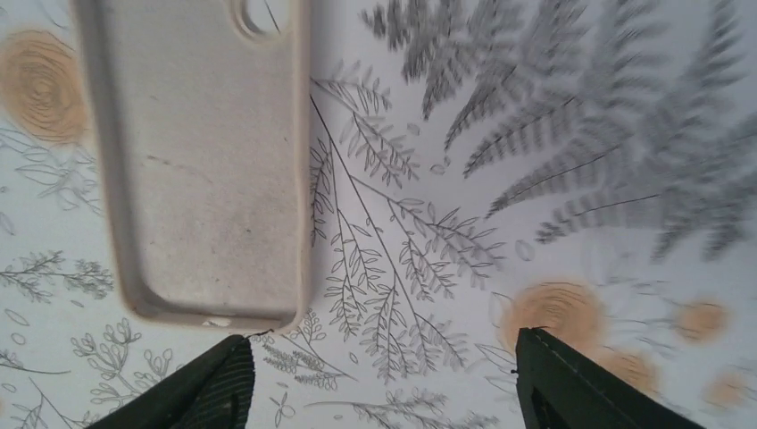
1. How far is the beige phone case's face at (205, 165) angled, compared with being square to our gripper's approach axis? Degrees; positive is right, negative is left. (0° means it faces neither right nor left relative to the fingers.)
-2
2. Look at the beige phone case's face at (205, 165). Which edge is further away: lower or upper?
The lower edge
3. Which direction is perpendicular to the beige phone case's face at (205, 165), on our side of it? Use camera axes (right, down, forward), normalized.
[-0.07, 0.28, -0.96]
